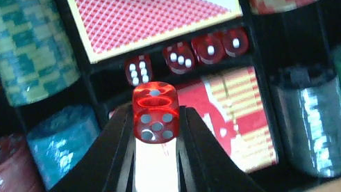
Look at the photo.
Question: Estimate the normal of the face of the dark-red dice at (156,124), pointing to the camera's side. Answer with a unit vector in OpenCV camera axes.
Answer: (0.08, 0.37, -0.93)

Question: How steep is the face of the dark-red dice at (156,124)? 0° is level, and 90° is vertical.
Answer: 5°.

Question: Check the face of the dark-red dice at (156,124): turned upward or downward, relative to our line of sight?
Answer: Downward.

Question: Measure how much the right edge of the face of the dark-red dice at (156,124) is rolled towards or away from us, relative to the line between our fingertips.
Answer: 2° away from us.

